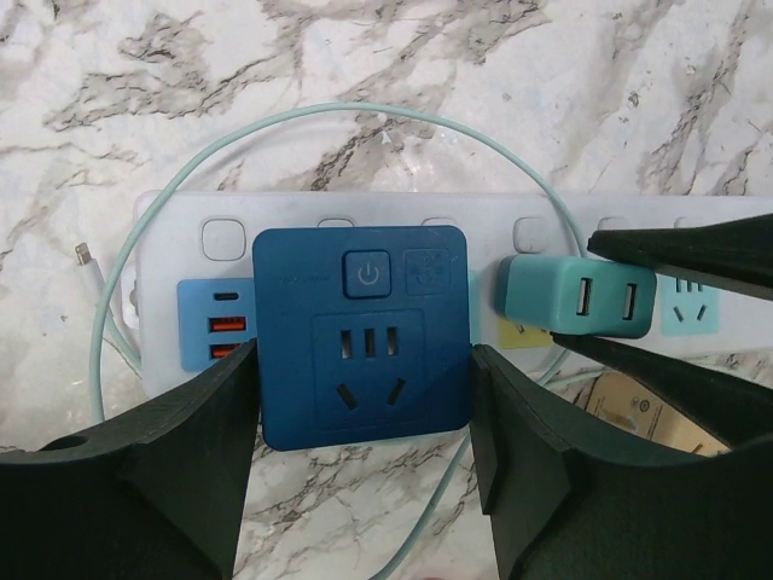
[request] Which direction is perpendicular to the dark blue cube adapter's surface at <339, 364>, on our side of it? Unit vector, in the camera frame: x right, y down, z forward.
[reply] x=0.22, y=0.01, z=-0.98
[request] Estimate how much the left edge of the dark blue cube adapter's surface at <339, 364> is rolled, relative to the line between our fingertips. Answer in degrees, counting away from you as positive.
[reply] -13
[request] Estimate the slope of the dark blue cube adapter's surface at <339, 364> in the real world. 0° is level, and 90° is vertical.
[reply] 1 degree
